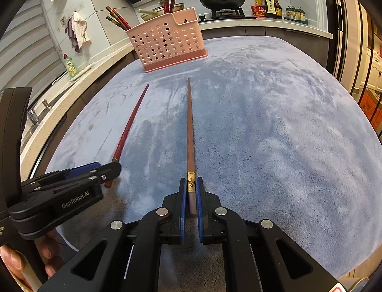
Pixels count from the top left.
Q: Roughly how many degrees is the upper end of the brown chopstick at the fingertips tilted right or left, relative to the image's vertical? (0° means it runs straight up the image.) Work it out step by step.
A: Ends: upper (188, 78); lower (192, 215)
Result: 1 deg left
